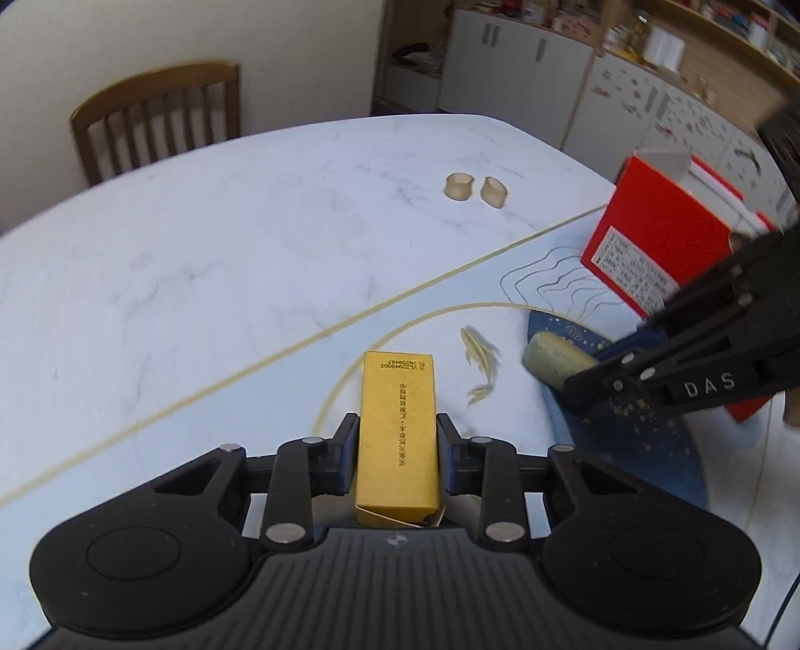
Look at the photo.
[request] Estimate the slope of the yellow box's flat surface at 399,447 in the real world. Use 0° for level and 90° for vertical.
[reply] 7 degrees
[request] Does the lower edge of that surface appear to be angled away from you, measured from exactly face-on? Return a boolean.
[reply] false
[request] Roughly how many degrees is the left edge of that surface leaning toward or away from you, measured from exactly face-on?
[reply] toward by 3 degrees
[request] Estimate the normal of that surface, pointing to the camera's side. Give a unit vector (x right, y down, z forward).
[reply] (0.04, -0.70, -0.72)
